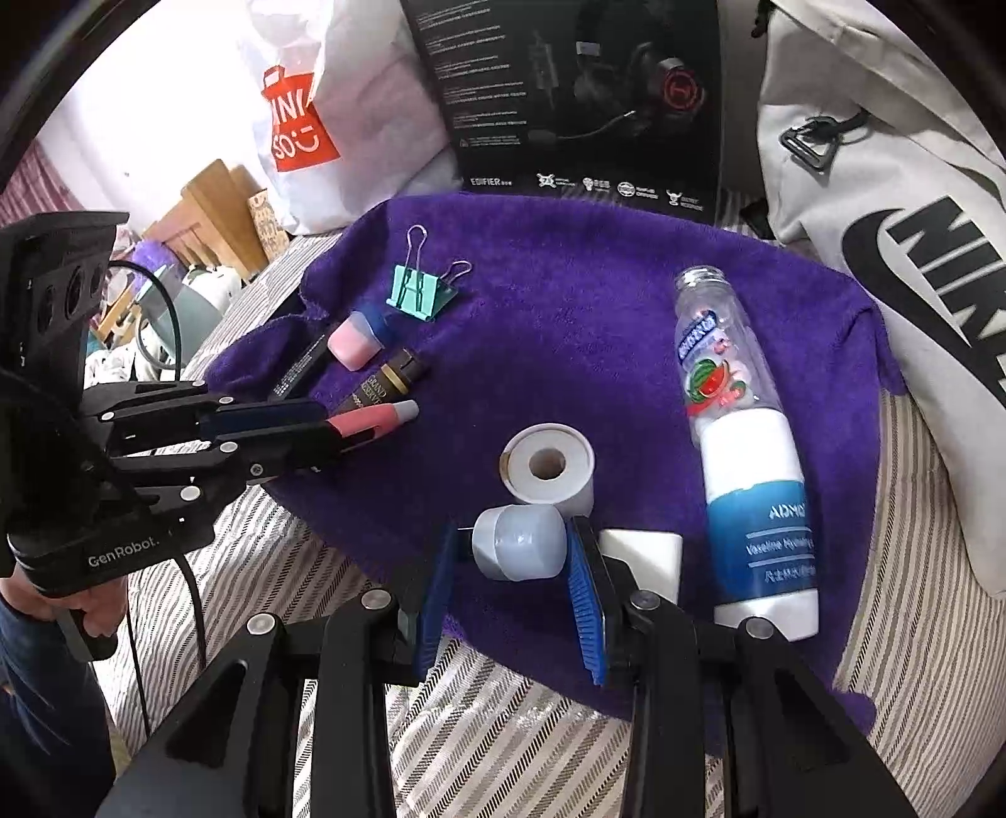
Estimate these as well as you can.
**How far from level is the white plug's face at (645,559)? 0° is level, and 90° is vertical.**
1 deg.

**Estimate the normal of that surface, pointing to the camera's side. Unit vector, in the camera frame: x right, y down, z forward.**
x=-0.26, y=-0.50, z=-0.83

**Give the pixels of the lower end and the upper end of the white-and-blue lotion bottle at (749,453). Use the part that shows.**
(769,646) and (691,267)

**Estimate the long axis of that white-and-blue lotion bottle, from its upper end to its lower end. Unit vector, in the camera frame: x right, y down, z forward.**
x=-0.08, y=0.84, z=-0.53

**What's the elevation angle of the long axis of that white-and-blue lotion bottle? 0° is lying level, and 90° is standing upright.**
2 deg.

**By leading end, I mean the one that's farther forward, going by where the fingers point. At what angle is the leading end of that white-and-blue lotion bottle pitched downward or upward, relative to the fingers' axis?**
46 deg up.

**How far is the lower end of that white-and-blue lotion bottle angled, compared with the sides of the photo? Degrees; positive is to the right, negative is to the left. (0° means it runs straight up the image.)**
12

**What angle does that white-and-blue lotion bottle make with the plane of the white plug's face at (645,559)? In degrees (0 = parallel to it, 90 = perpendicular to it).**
3 deg.

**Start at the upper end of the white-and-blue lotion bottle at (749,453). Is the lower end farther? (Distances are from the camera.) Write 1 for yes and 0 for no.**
0

